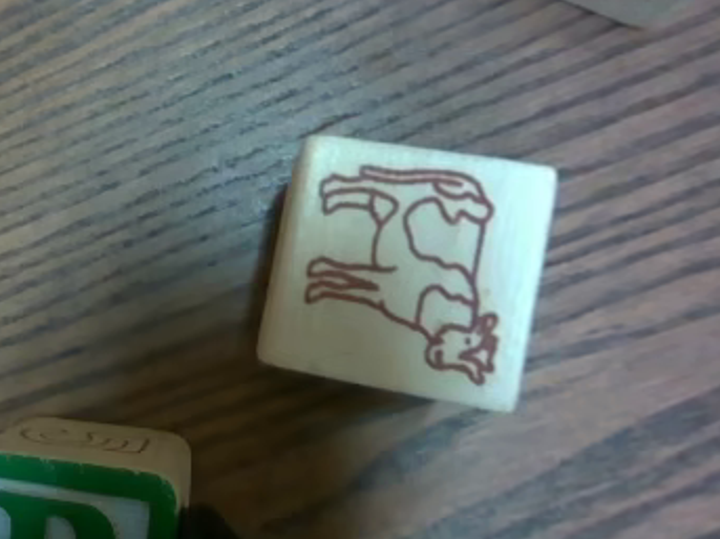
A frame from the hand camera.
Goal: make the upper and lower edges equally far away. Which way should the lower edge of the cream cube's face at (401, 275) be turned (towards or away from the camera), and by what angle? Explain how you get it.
Normal (right, down, forward): x=0.17, y=-0.08, z=-0.98
Result: Turn it away from the camera by 4 degrees.
